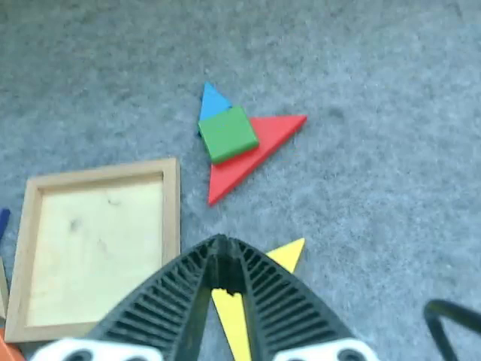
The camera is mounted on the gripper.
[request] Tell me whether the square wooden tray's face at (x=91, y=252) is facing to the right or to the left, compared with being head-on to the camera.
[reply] left
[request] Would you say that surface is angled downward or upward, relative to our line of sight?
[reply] up
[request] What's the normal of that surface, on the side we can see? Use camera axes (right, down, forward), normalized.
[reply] (-0.20, -0.31, -0.93)
